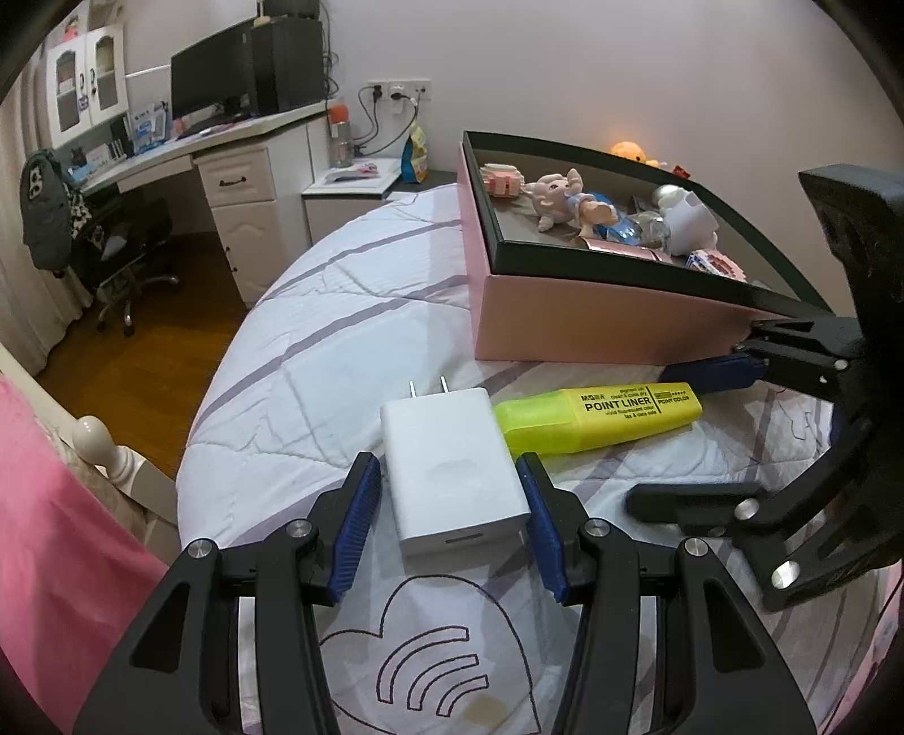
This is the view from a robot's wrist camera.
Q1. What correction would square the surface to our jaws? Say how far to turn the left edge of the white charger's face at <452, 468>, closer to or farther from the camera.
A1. 0°.

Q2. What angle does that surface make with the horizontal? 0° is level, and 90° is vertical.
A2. 2°.

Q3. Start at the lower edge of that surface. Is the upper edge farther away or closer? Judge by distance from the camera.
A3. Farther away.

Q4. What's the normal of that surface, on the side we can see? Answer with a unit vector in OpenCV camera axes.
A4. x=0.04, y=-0.67, z=-0.74

